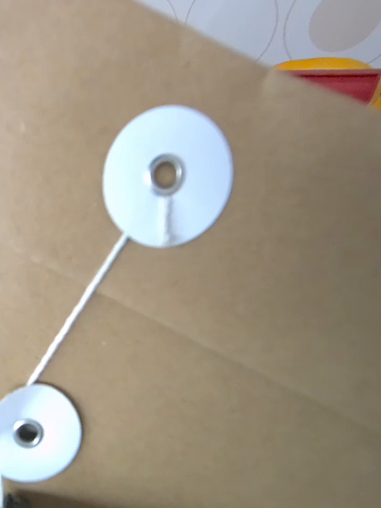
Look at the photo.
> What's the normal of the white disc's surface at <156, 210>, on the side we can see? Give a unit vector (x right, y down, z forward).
[0.18, 0.06, -0.98]
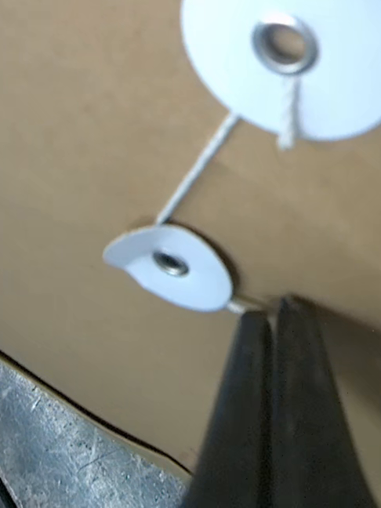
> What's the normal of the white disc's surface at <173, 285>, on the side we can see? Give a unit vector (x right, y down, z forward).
[-0.41, 0.77, -0.50]
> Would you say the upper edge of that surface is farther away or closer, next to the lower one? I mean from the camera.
closer
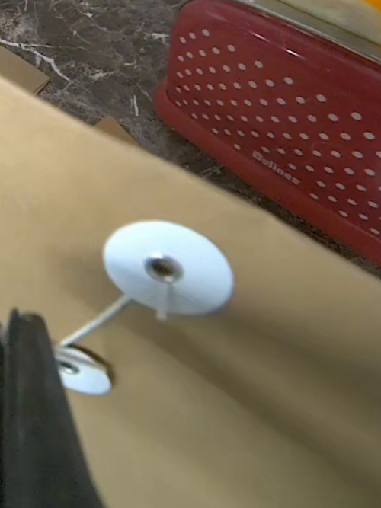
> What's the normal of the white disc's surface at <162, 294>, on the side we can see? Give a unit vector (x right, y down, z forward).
[-0.29, 0.70, -0.66]
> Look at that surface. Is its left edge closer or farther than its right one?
farther
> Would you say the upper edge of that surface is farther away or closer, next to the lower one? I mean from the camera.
closer
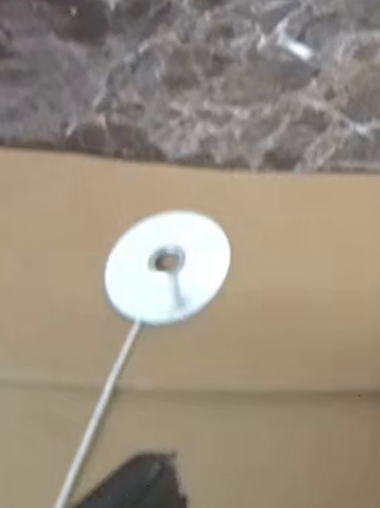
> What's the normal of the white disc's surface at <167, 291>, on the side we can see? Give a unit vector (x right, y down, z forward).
[-0.22, -0.43, -0.87]
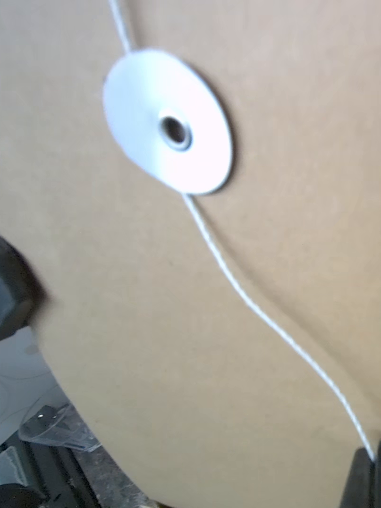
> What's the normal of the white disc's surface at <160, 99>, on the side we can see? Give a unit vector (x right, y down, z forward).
[-0.60, 0.49, -0.64]
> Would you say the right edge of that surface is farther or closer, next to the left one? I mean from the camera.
closer
